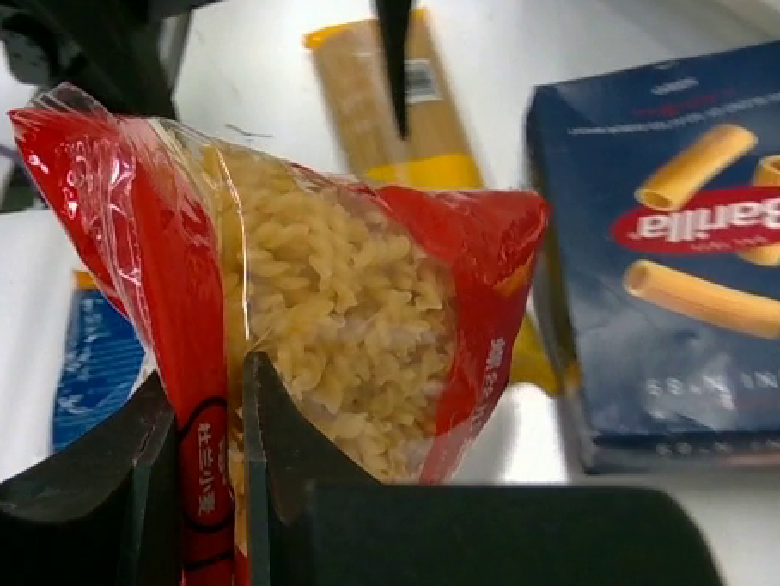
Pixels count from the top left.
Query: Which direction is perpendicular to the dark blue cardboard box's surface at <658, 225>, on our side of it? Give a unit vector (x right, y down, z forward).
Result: x=-0.17, y=-0.46, z=-0.87
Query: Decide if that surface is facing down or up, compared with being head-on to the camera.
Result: up
